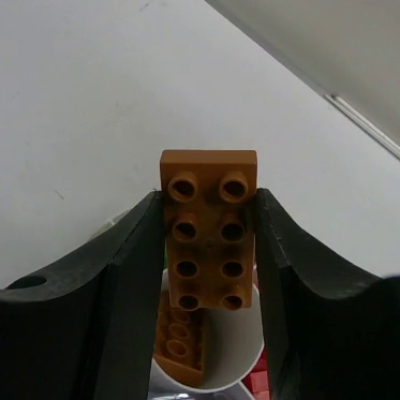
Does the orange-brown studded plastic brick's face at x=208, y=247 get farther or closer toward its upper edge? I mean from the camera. Closer.
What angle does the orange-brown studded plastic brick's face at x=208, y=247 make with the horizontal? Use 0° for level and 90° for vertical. 55 deg.
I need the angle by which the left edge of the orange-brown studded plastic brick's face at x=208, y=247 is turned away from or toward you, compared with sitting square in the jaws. 1 deg away.
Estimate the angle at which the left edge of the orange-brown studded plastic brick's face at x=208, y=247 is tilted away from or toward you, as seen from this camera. 4 deg away.
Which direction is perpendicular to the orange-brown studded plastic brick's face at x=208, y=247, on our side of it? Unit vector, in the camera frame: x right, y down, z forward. x=-0.08, y=0.48, z=-0.87
